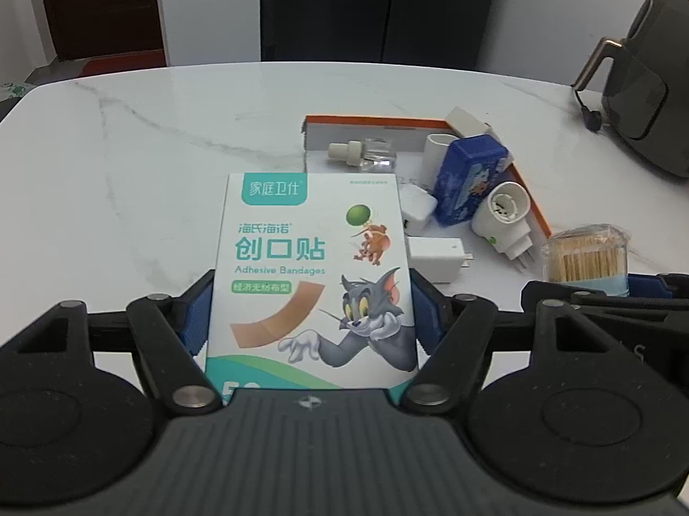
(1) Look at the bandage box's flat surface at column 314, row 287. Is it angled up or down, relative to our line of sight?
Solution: Up
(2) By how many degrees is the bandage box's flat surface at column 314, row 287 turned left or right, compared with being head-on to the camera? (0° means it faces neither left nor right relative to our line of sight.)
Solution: 2° right
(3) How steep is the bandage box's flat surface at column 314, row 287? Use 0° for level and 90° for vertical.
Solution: 10°
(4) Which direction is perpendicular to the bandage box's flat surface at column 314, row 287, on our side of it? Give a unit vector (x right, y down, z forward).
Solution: (0.09, -0.43, -0.90)
